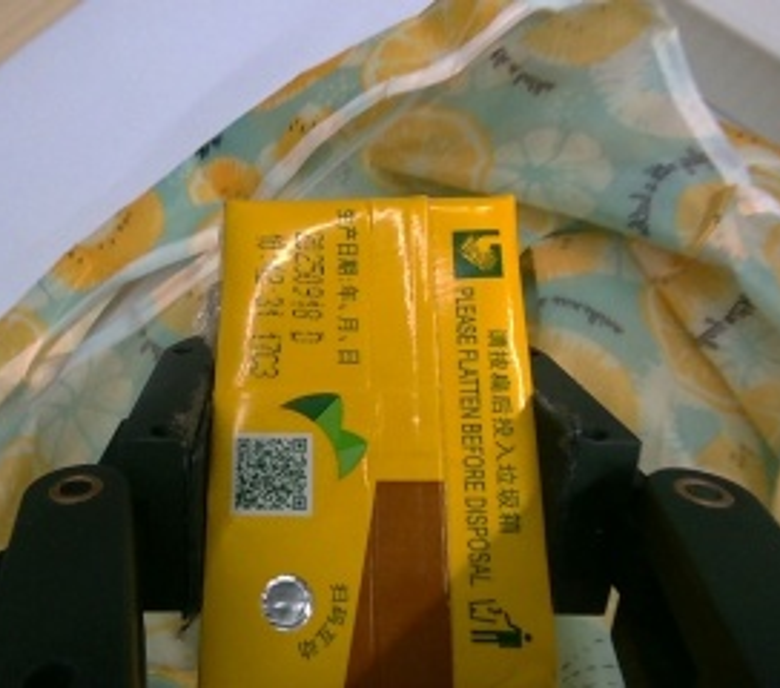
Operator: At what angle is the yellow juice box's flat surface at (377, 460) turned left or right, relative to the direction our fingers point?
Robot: 2 degrees left
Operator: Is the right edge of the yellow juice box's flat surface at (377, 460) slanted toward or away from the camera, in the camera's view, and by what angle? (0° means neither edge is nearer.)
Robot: 6 degrees away
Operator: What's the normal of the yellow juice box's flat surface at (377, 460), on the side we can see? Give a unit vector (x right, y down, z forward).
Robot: (0.12, -0.31, -0.94)
